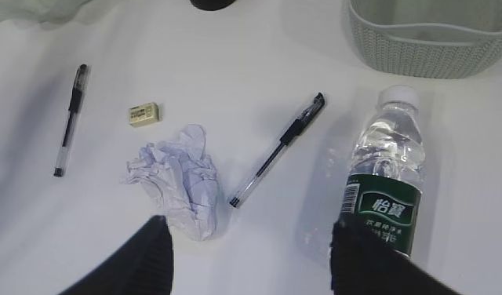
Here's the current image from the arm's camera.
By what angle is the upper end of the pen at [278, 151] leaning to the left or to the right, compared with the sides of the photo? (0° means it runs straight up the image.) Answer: to the right by 40°
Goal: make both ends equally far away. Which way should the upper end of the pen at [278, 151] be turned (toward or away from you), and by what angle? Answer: turn it toward me by 5°
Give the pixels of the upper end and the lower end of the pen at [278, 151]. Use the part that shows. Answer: [324, 96] and [232, 206]
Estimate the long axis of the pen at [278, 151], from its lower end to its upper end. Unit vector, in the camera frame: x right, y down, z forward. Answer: [0.64, -0.77, 0.04]
